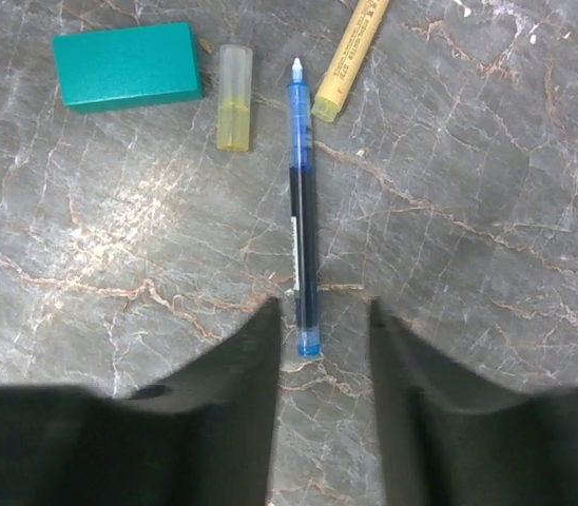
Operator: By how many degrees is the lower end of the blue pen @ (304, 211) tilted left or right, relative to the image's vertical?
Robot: right by 2°
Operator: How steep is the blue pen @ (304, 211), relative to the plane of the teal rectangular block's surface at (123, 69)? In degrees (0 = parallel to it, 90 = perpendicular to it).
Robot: 0°
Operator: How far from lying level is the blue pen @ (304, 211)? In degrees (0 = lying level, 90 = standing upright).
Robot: 0°
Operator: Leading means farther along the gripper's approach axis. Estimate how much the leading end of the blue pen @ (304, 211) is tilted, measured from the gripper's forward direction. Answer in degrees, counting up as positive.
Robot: 44
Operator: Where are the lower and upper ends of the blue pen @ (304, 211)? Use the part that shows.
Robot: (308, 355) and (299, 58)
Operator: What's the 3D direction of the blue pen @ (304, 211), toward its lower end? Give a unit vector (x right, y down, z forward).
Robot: x=0.03, y=1.00, z=0.08
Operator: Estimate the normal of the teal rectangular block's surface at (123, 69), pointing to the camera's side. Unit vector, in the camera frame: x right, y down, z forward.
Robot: x=0.03, y=0.08, z=-1.00
